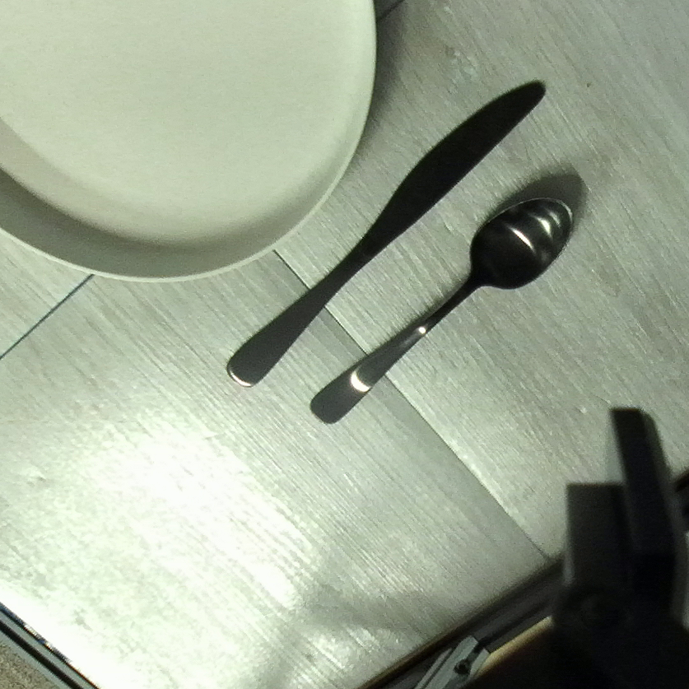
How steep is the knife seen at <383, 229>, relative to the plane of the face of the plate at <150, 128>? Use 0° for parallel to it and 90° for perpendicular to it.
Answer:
0°
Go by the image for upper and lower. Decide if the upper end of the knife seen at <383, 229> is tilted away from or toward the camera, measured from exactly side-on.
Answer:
Toward
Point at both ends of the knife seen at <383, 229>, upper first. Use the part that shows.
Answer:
<535, 75> and <234, 380>
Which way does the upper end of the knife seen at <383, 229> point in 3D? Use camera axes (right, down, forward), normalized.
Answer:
(0.66, -0.66, -0.35)
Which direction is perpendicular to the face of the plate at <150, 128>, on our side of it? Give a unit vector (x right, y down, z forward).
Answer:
(-0.19, 0.29, -0.94)
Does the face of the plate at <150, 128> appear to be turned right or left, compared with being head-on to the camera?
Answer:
Left
